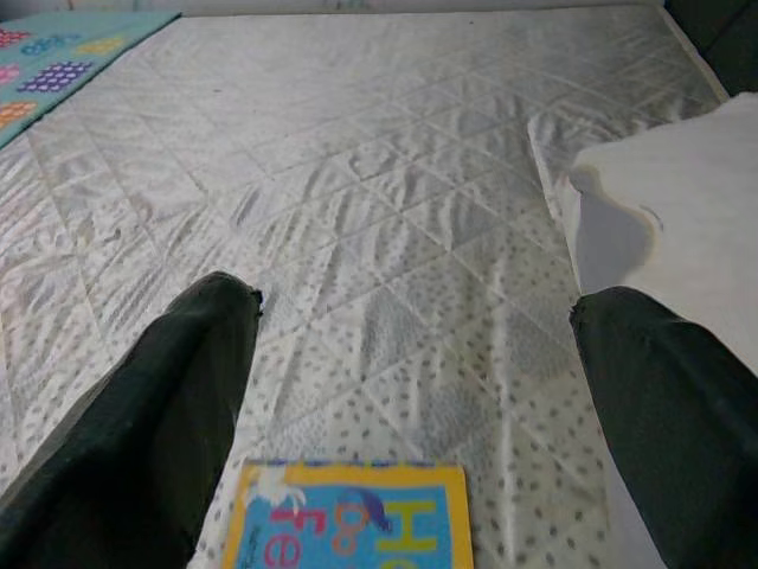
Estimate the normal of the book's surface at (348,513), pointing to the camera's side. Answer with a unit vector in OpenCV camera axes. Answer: (-0.06, -0.69, -0.72)
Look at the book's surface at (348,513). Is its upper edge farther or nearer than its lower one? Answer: farther
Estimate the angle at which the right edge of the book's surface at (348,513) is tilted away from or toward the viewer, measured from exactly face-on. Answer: 7° toward
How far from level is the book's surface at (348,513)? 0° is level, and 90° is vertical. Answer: 1°
